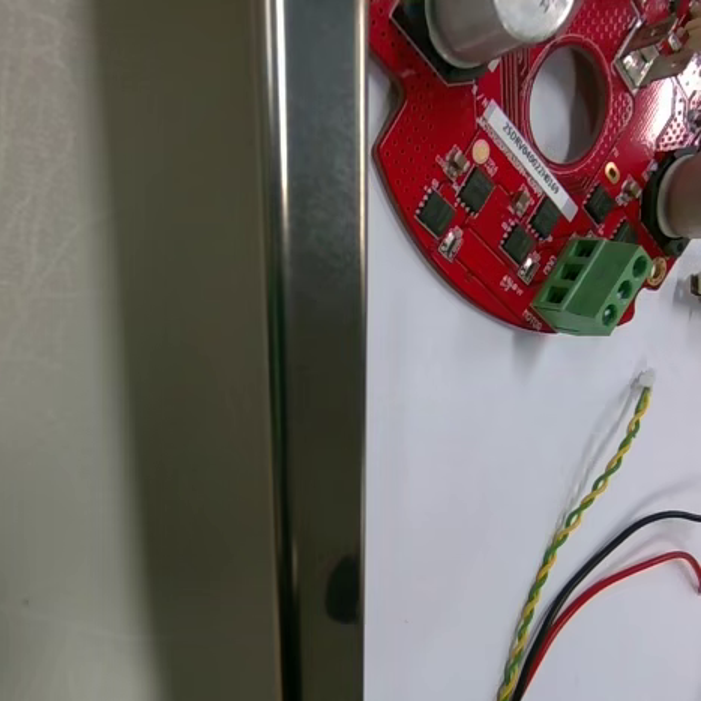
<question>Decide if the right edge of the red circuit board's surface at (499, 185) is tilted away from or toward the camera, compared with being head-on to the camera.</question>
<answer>Away from the camera.</answer>
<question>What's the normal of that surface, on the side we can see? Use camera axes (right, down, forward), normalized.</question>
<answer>(0.46, 0.07, -0.88)</answer>
